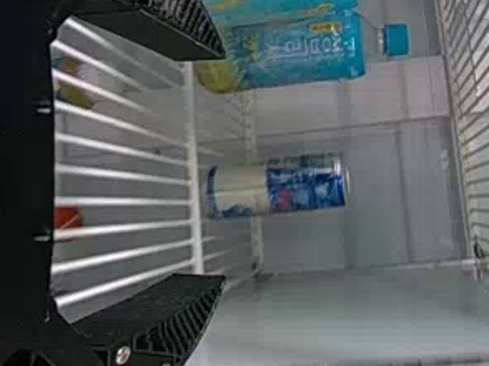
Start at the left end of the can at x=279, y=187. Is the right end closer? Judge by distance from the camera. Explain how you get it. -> Ends: right x=348, y=177; left x=204, y=197
Axis, left to right (right, down, forward): [0.93, -0.13, -0.33]
Result: yep
